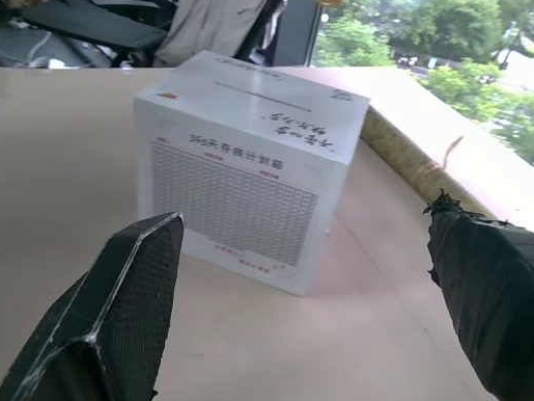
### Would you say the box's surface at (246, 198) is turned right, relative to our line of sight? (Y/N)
N

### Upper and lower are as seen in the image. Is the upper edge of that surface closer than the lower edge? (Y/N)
Y

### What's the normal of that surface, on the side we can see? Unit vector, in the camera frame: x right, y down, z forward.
[-0.31, 0.53, -0.79]

